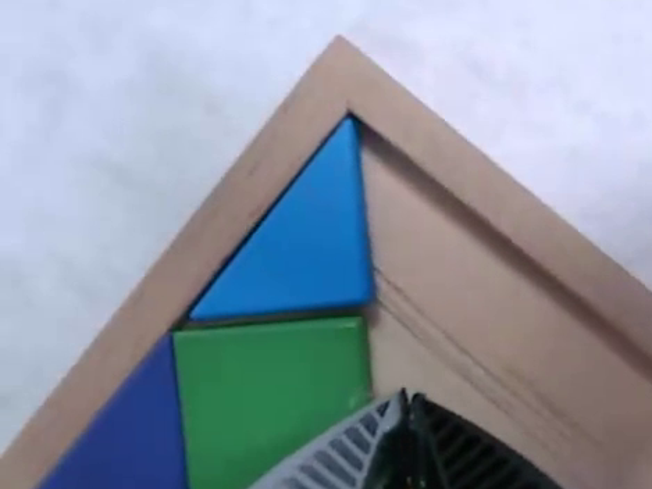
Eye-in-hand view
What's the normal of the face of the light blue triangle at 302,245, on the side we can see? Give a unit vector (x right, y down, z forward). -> x=-0.25, y=-0.02, z=-0.97
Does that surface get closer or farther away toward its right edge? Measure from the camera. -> closer
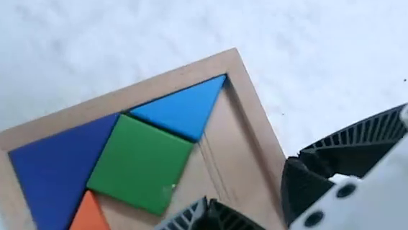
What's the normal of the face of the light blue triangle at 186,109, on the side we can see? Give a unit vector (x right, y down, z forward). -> x=0.08, y=-0.28, z=-0.96
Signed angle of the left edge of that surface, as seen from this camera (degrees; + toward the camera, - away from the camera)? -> 2
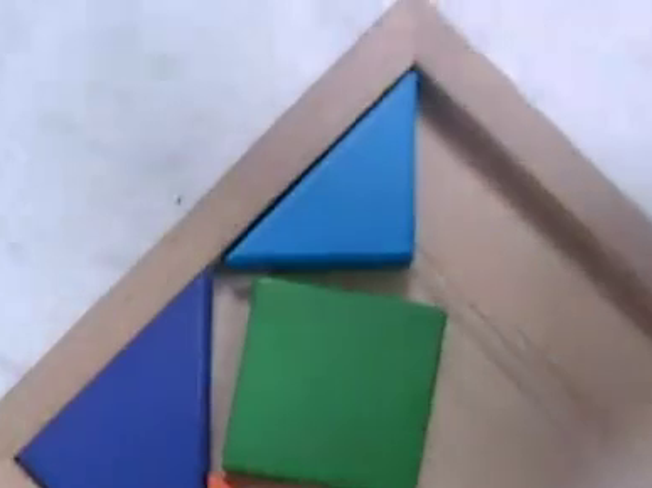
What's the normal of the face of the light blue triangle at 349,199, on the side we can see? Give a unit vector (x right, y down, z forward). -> x=0.03, y=-0.30, z=-0.95
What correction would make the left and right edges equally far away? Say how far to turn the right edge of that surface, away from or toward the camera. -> turn it 4° toward the camera
